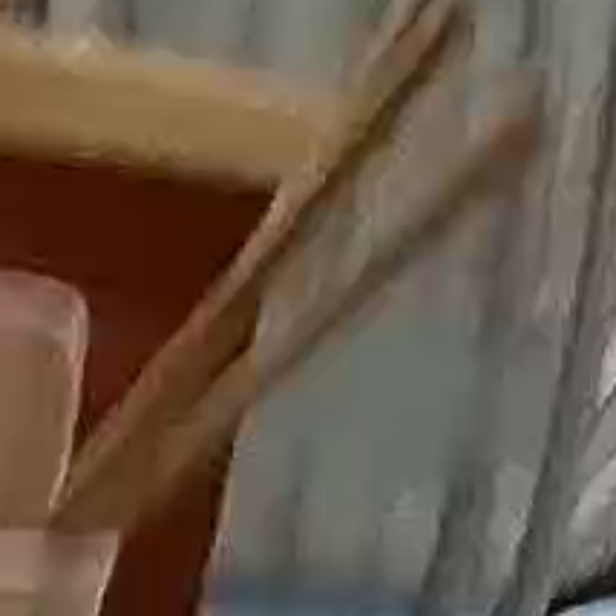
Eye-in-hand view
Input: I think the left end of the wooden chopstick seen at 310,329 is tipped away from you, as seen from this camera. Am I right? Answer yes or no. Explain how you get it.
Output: Ends: left 63,541; right 547,115
Axis, right to left (right, down, forward): x=-0.76, y=0.64, z=0.13
Result: yes
